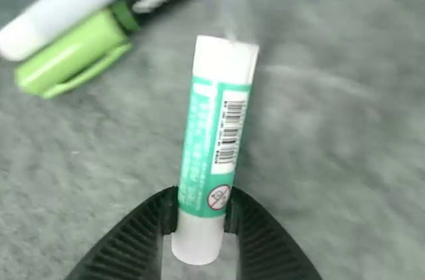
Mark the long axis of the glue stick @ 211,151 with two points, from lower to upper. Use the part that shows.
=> 195,265 and 227,39
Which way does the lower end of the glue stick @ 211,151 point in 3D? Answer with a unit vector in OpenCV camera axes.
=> (-0.13, 0.93, 0.35)
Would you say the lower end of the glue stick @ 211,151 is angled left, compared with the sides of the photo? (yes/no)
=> Yes
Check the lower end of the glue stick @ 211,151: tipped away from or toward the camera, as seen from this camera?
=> Away
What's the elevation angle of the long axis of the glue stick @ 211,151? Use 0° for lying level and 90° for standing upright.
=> 1 degree
